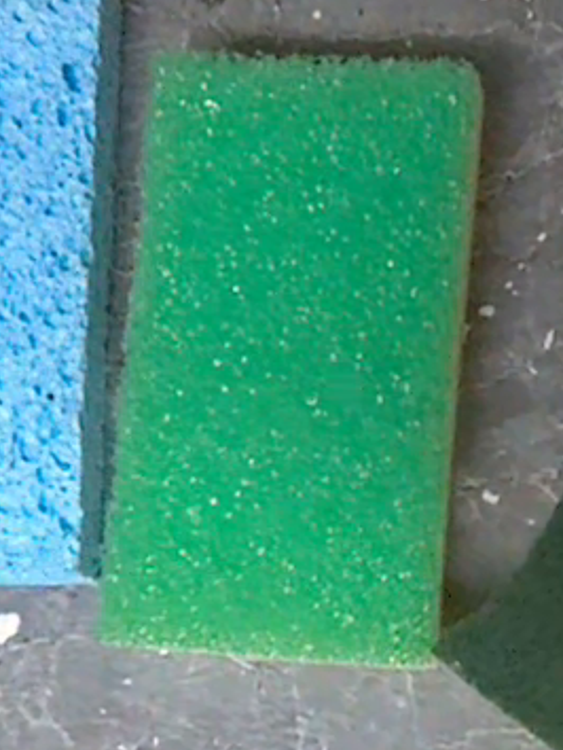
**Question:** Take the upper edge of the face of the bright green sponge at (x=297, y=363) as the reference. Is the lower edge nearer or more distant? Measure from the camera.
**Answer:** Nearer.

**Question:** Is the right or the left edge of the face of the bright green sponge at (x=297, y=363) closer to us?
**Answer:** The right edge.

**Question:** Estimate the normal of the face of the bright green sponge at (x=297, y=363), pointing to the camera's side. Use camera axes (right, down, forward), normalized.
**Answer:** (-0.25, -0.19, -0.95)

